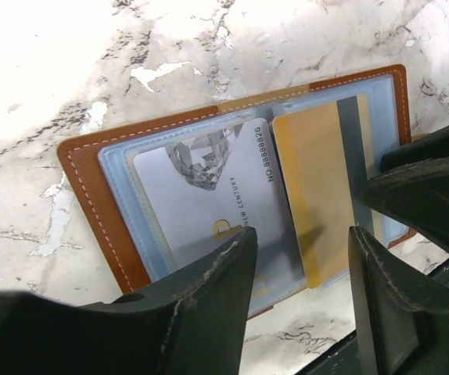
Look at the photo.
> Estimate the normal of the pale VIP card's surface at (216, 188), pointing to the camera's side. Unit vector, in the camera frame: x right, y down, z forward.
(0.23, 0.23, -0.95)
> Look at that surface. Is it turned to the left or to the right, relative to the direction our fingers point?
Right
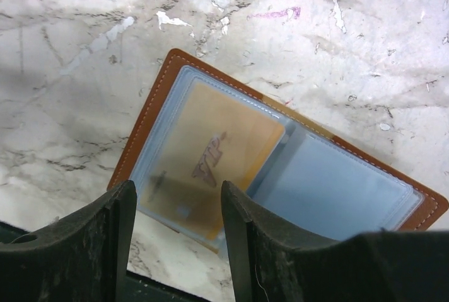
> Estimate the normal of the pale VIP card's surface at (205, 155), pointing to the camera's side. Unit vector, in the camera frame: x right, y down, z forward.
(-0.13, 0.23, -0.96)
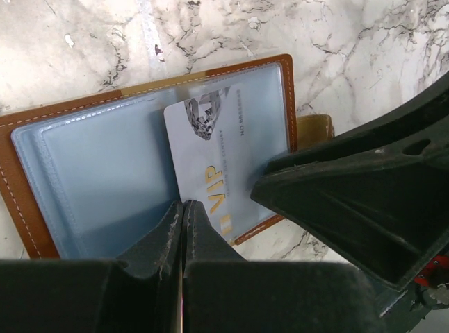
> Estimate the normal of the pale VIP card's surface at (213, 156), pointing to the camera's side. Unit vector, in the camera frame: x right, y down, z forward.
(0.66, 0.20, -0.73)
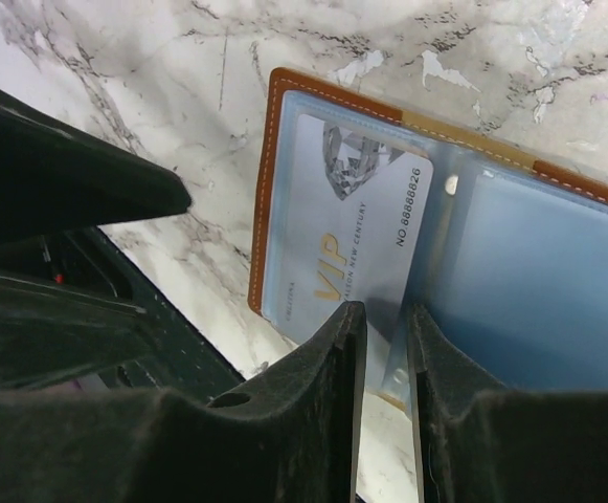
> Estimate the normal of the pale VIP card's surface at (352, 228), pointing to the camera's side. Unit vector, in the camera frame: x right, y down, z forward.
(-0.70, 0.25, -0.66)
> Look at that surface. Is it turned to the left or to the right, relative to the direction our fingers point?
Left
